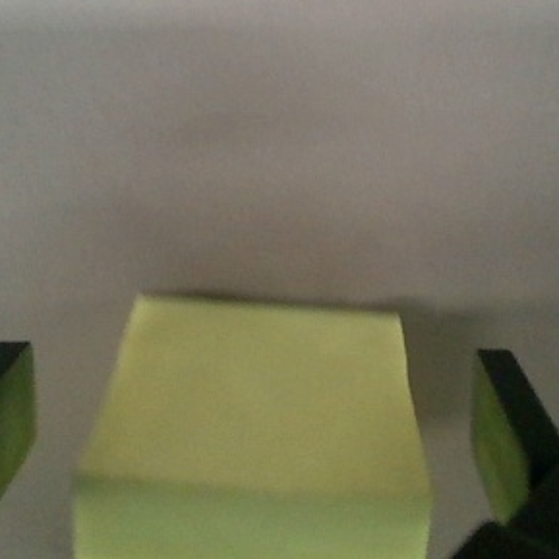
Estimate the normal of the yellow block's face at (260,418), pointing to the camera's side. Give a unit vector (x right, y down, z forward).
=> (0.07, -0.83, -0.55)
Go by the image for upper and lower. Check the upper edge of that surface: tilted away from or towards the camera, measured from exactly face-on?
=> away
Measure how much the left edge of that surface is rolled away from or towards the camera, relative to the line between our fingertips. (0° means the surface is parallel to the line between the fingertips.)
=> towards by 6 degrees
